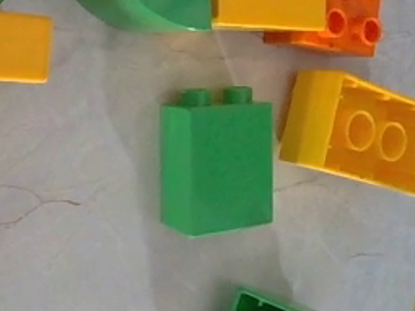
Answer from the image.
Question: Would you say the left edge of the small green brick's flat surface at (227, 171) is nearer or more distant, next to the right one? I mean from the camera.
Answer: nearer

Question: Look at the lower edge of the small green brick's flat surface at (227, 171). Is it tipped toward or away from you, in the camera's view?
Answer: away from me

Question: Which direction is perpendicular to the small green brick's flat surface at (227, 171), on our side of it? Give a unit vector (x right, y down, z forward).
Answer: x=0.57, y=0.14, z=-0.81

